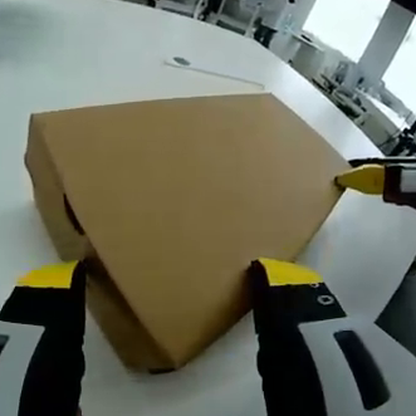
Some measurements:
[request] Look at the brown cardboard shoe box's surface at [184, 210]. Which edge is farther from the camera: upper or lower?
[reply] Upper.
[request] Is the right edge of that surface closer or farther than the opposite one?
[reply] Farther.
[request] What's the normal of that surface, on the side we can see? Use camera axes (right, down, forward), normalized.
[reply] (0.43, -0.54, -0.72)
